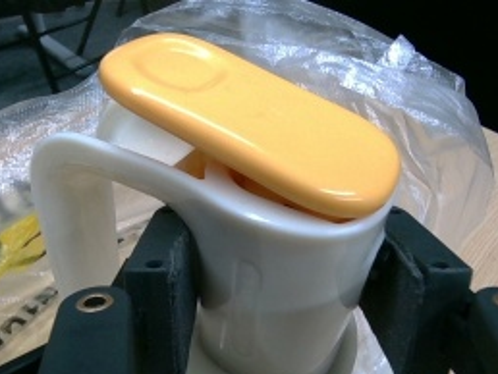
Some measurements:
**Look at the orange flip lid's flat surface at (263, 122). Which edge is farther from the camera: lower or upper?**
the upper edge

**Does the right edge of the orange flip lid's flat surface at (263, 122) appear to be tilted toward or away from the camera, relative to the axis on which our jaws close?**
away from the camera

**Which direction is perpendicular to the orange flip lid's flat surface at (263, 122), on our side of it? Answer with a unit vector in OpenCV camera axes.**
(0.19, -0.70, -0.68)

